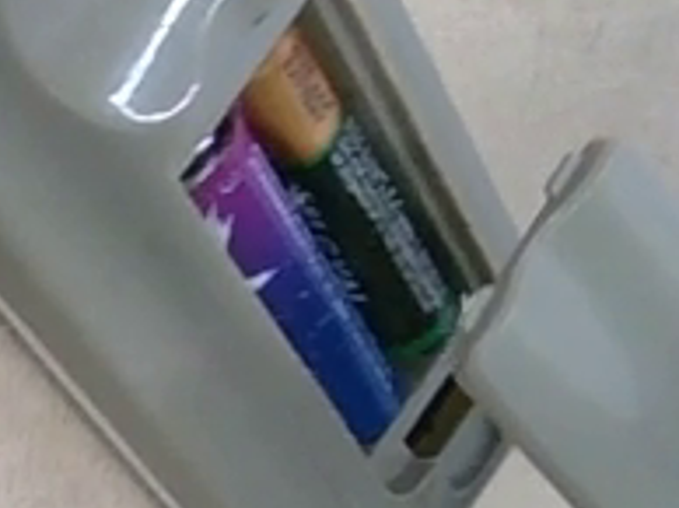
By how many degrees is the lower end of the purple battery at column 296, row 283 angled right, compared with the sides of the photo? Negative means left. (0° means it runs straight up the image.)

32

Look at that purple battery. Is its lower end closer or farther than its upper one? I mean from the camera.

Farther.

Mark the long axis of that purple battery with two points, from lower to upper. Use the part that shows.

column 390, row 433 and column 201, row 133

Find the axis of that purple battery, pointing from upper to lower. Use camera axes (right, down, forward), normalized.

x=0.39, y=0.65, z=0.66

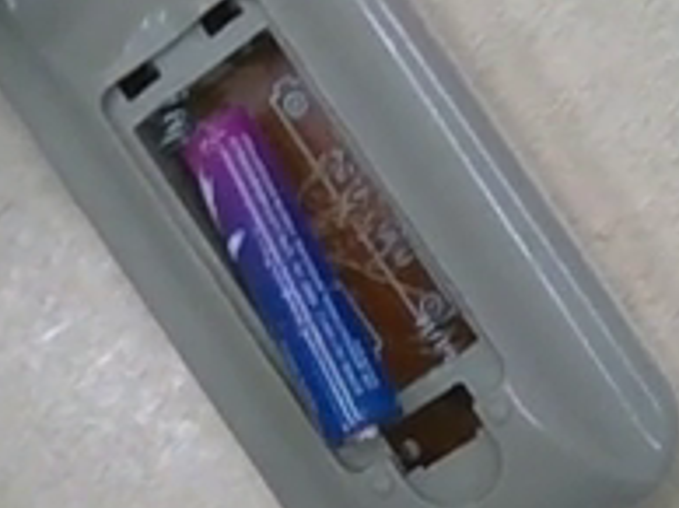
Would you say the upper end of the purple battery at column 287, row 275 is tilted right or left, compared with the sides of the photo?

Left.

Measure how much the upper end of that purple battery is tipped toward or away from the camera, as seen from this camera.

Away by 2°.

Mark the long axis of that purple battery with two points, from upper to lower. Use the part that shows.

column 203, row 118 and column 370, row 431

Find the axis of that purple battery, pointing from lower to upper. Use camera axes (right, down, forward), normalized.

x=-0.47, y=-0.88, z=0.03

